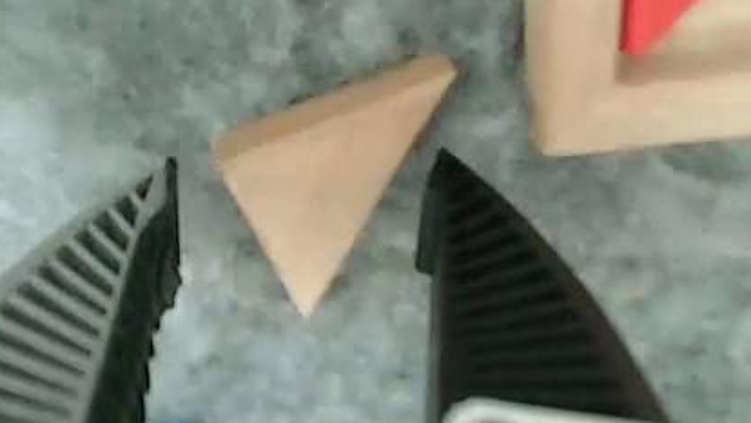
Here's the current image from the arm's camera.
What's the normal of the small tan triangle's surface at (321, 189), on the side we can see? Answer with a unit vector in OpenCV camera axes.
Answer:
(0.24, 0.58, -0.77)
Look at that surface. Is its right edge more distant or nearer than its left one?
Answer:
More distant
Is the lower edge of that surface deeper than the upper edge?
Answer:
Yes
